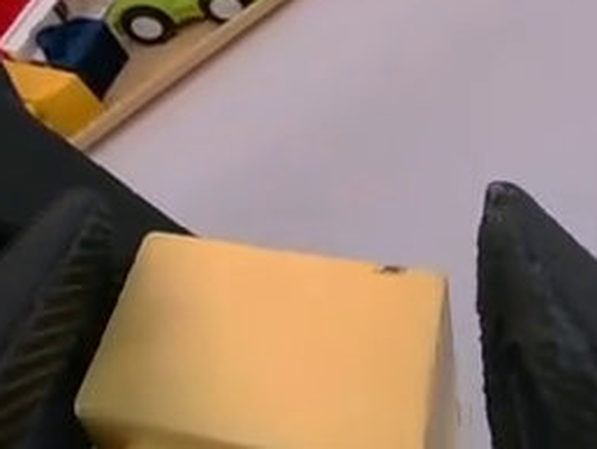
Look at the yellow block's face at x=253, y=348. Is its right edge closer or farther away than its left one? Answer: closer
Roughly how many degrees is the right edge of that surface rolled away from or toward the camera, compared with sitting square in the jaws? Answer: toward by 6 degrees
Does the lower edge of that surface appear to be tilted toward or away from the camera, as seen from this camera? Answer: toward
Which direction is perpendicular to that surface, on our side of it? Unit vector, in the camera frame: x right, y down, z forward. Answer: x=-0.10, y=-0.56, z=-0.82
